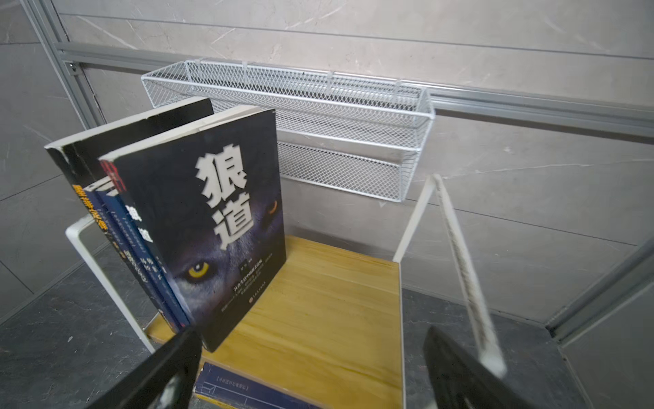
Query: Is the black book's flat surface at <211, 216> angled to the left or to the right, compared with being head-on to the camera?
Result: right
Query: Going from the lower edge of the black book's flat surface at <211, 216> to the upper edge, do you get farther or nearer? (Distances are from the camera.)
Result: nearer
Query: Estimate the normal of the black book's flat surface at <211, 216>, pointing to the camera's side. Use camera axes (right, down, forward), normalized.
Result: (0.88, 0.27, -0.39)
